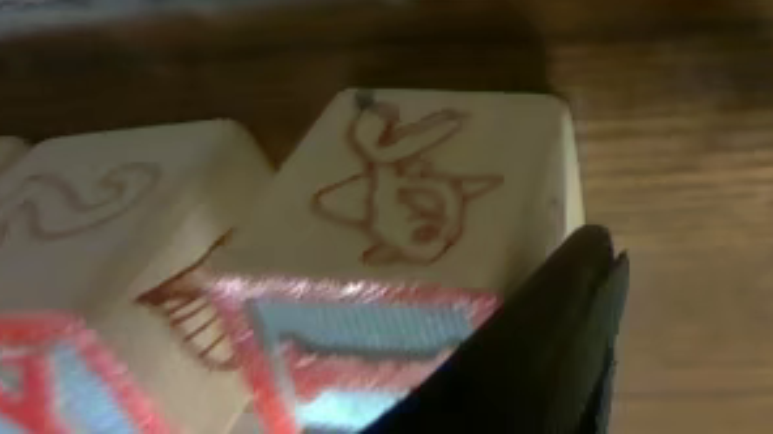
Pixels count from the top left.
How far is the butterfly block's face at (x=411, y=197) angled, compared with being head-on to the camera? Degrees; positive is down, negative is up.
-45
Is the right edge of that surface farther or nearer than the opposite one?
nearer
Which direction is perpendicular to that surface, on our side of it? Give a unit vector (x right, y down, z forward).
(-0.28, -0.66, -0.69)
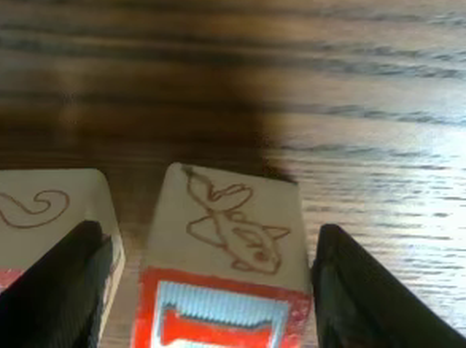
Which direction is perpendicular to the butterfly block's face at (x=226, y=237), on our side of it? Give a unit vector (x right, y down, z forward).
(0.11, -0.82, -0.57)
